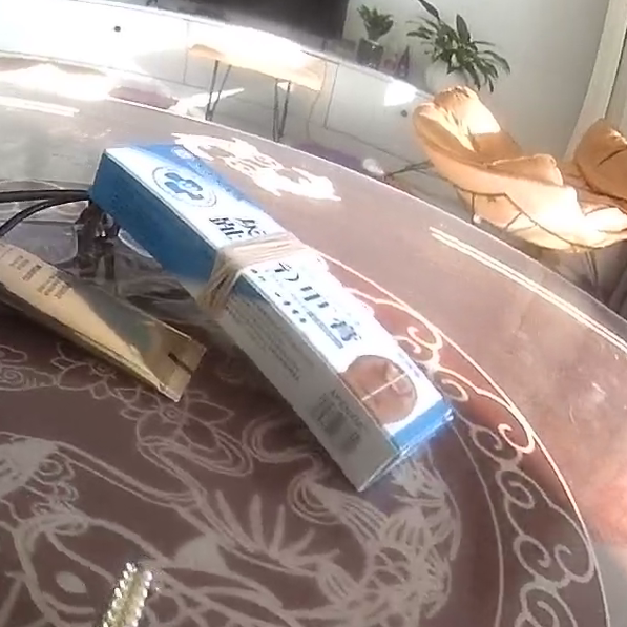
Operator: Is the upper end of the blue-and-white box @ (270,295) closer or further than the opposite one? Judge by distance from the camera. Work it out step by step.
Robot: Ends: upper (110,148); lower (409,461)
Axis, lower to upper (right, down, forward): (-0.66, -0.69, 0.28)
Result: further
